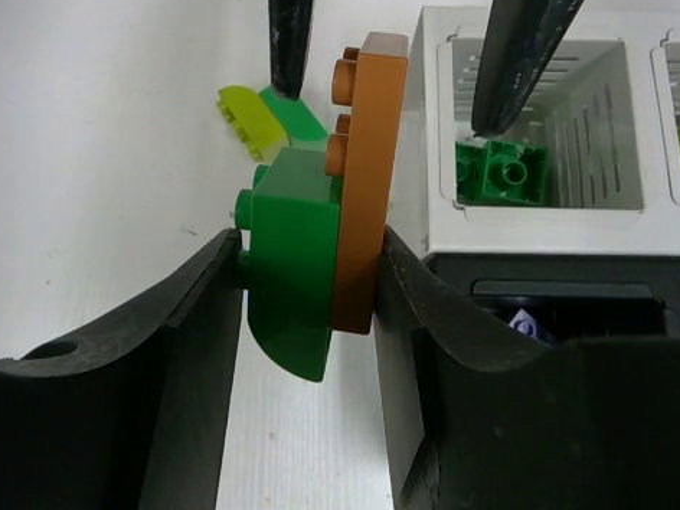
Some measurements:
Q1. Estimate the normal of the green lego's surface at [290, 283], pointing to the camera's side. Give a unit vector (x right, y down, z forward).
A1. (-0.11, 0.49, -0.86)

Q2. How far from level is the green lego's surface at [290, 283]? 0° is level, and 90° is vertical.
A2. 37°.

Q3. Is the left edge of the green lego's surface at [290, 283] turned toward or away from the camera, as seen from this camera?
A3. Away from the camera.

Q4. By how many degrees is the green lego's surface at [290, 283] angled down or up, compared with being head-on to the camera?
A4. Down by 33°.

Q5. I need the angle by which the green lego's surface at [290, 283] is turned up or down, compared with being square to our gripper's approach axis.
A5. Up by 29°.

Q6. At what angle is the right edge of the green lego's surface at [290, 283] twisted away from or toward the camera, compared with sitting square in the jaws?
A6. Toward the camera by 7°.

